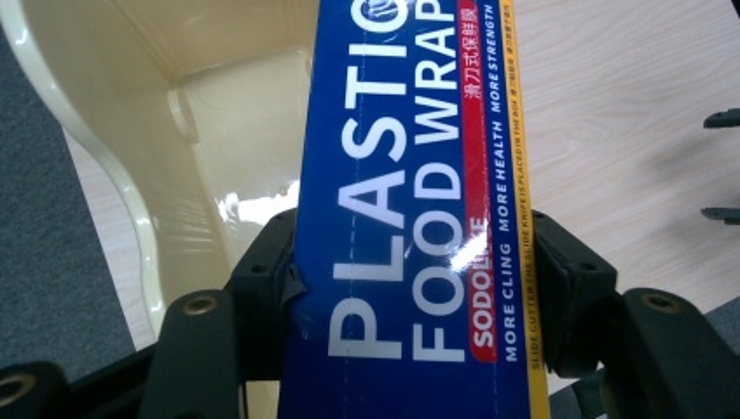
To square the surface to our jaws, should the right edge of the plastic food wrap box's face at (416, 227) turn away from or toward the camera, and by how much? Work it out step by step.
Normal (right, down, forward): (-0.01, -0.29, -0.96)
Line between the fingertips: (1.00, 0.00, 0.00)
Result: 0 degrees
